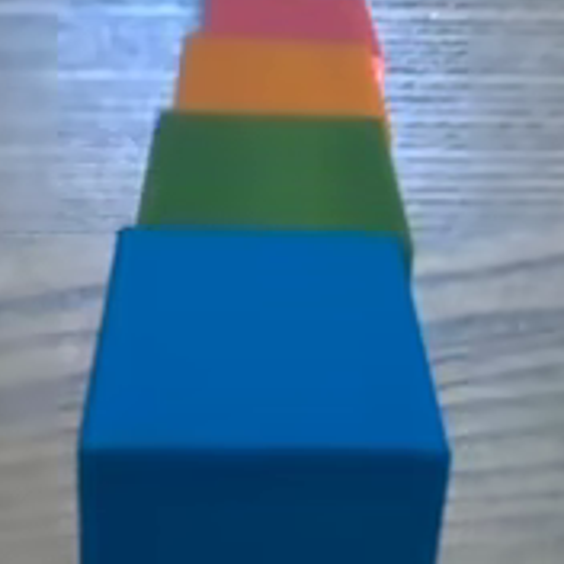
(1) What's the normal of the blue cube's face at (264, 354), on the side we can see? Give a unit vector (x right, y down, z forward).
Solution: x=0.03, y=-0.80, z=-0.60
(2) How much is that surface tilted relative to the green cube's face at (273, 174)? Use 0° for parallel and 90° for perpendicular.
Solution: 5°.
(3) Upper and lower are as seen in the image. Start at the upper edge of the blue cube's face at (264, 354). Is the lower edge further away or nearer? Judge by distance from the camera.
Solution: Nearer.
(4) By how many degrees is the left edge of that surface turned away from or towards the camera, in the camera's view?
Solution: 2° towards the camera.
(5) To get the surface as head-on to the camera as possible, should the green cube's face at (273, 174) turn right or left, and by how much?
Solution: Turn it 2° left.
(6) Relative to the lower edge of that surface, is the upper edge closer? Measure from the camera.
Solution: No.
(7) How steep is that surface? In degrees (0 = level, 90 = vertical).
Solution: 83°.
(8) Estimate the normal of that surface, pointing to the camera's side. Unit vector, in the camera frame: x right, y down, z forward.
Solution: x=0.03, y=-0.75, z=-0.66
